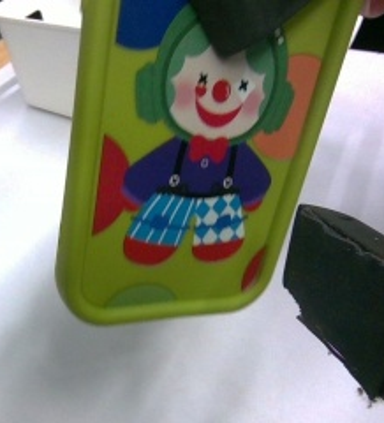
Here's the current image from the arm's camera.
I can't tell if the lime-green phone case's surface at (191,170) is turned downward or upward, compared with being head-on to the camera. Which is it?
Down

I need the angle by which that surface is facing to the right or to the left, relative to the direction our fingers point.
15 degrees right

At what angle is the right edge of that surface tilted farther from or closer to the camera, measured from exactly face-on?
29 degrees farther

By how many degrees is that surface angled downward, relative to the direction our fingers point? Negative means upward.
7

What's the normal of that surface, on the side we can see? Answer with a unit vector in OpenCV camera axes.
x=0.45, y=0.40, z=-0.80

